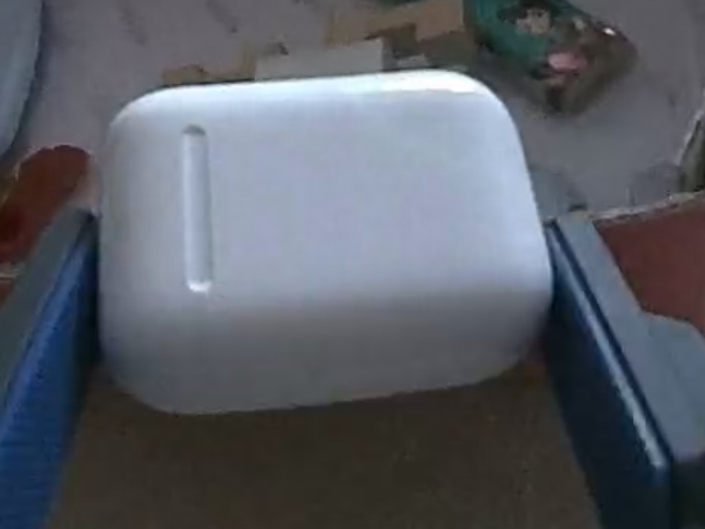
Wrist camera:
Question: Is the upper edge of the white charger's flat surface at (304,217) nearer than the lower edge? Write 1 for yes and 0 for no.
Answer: 0

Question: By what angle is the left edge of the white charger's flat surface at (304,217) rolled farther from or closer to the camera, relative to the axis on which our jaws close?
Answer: 1 degree farther from the camera.

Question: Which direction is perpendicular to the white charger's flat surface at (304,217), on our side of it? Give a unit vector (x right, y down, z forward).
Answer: x=0.02, y=-0.39, z=-0.92

